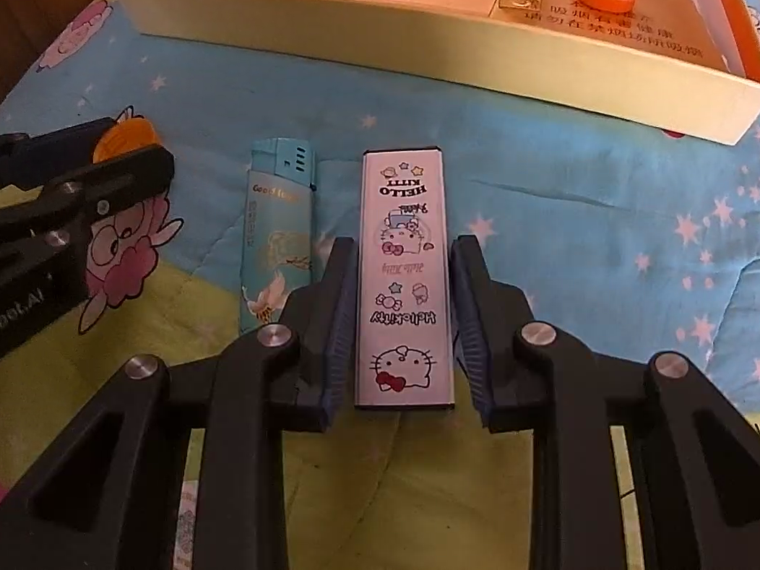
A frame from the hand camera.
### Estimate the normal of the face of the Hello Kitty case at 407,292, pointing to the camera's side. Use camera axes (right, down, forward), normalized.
(-0.13, -0.27, -0.95)

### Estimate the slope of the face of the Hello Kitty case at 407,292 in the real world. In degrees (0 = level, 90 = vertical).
2°.

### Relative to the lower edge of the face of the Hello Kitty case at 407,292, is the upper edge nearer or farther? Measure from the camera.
Farther.

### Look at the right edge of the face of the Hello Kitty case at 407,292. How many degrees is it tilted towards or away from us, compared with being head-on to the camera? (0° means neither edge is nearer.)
4° towards us.

